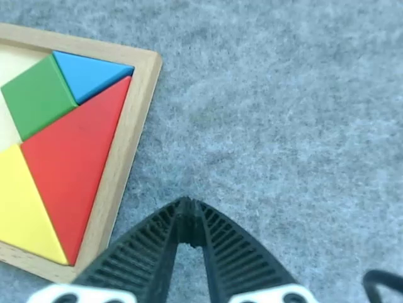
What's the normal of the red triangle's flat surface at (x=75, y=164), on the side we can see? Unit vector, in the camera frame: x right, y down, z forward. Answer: [-0.17, -0.14, -0.98]
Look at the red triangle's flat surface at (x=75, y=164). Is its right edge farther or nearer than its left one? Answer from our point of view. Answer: Nearer
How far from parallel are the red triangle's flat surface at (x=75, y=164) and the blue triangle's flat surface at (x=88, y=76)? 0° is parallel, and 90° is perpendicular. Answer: 2°
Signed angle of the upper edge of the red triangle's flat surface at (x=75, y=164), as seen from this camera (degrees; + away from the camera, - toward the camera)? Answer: 7
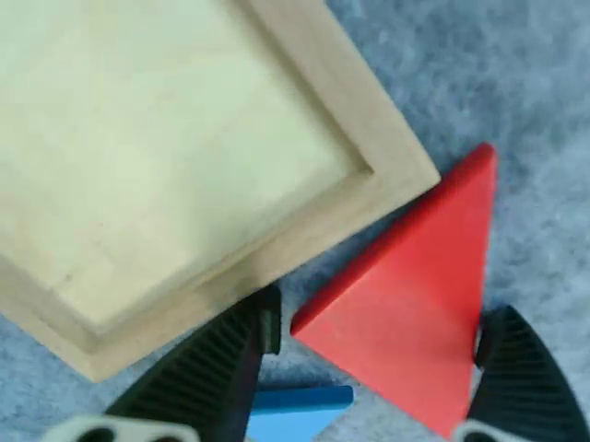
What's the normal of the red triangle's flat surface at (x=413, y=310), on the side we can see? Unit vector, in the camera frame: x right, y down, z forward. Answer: [-0.10, 0.47, -0.87]
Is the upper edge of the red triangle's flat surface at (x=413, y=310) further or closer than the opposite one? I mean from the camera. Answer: Closer
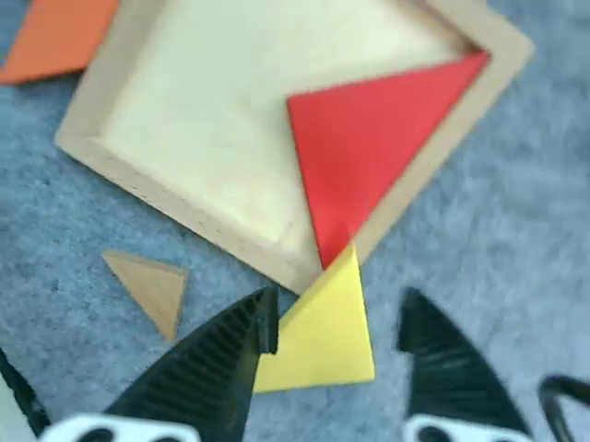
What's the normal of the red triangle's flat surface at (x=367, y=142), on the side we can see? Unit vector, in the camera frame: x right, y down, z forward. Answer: [-0.06, 0.30, -0.95]
